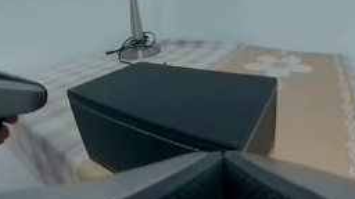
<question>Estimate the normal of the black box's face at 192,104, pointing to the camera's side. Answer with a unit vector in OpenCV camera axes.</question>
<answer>(-0.10, -0.88, -0.47)</answer>
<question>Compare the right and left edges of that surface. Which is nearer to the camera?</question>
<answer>Right</answer>
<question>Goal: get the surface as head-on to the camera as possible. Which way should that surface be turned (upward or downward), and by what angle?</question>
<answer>Turn it down by 60 degrees</answer>
